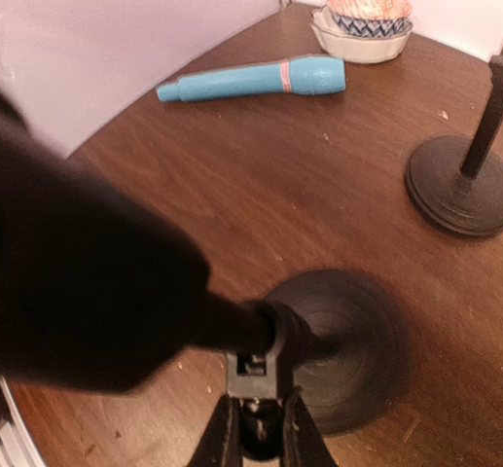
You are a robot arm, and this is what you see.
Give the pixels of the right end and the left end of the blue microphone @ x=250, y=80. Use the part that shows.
x=344, y=74 and x=157, y=95
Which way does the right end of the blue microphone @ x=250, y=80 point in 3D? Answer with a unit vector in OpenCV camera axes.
[0.95, 0.03, -0.32]
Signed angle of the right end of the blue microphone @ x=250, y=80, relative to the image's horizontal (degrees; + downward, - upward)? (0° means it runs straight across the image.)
-7
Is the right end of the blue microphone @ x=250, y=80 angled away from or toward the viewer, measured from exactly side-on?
toward
